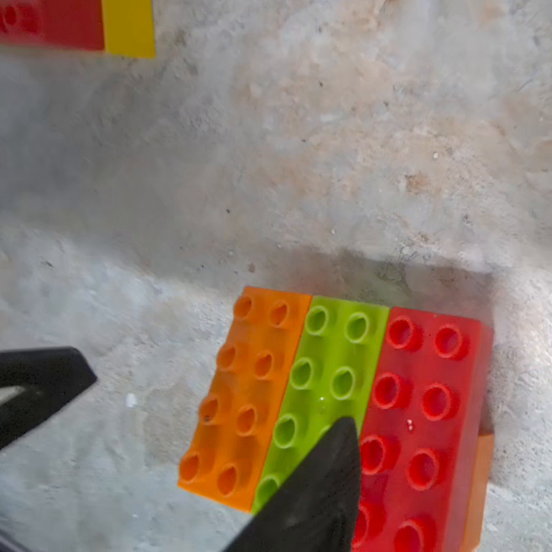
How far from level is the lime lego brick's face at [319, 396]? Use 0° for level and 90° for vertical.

25°

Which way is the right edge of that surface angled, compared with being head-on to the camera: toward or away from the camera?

toward the camera

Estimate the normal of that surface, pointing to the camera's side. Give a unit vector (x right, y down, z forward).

x=-0.68, y=-0.15, z=-0.72

